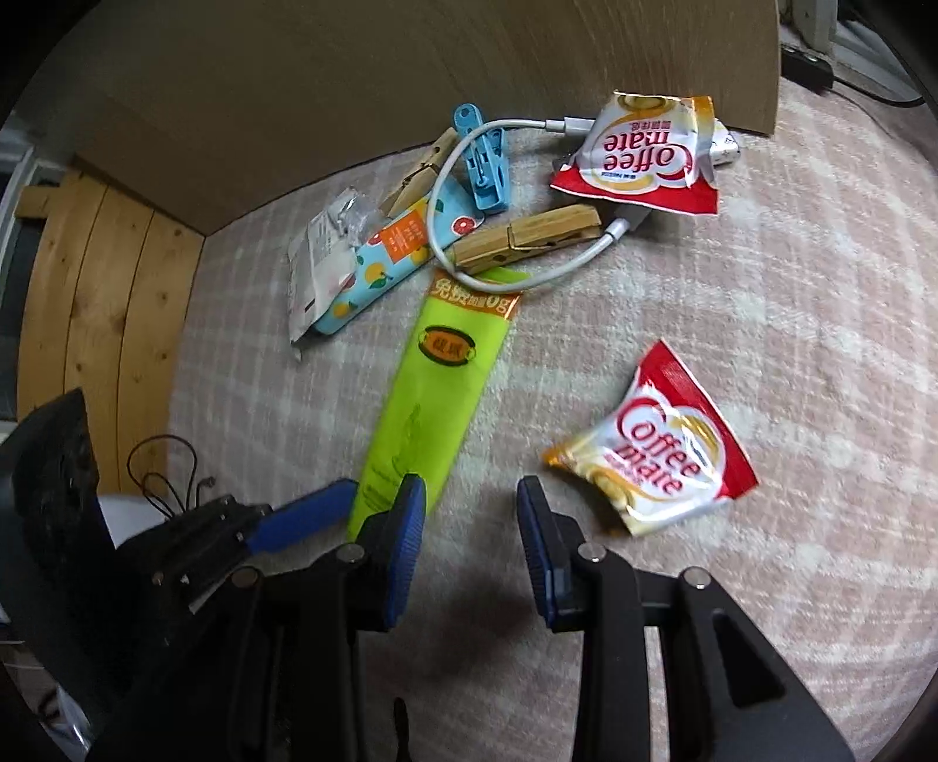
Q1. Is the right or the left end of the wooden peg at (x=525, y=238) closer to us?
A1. right

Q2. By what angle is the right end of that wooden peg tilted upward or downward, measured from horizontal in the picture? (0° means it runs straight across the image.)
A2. 16 degrees up

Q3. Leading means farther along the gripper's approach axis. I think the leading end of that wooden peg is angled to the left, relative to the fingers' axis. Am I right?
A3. yep

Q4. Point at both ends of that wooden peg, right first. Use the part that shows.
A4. (x=601, y=218) and (x=450, y=262)

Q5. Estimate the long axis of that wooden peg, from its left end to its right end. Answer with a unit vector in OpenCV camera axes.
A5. (0.89, -0.18, -0.43)

